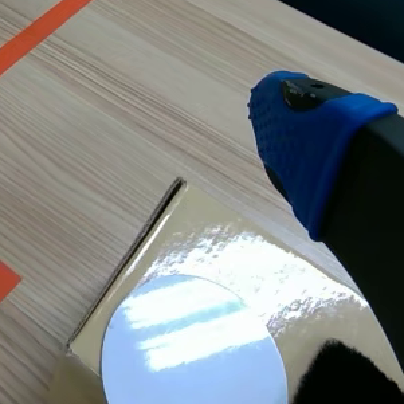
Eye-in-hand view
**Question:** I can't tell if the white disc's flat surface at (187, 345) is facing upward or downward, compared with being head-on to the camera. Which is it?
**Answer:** upward

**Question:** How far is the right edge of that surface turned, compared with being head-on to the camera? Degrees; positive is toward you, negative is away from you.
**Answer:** -16

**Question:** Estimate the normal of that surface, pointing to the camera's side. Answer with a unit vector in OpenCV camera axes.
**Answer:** x=0.28, y=-0.45, z=-0.85

